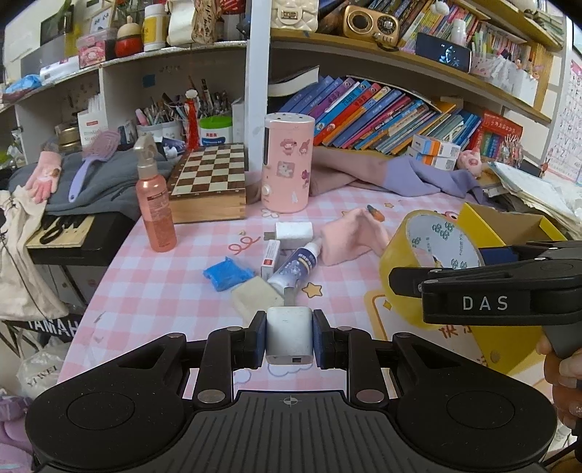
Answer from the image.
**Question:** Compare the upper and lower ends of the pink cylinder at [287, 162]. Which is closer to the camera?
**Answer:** upper

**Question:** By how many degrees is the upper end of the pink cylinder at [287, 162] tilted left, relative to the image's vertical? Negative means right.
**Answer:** -4

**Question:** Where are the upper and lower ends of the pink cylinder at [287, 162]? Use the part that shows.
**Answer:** [291, 113] and [284, 212]

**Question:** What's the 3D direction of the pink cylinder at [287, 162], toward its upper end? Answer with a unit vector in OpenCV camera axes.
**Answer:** x=0.06, y=-0.81, z=-0.58

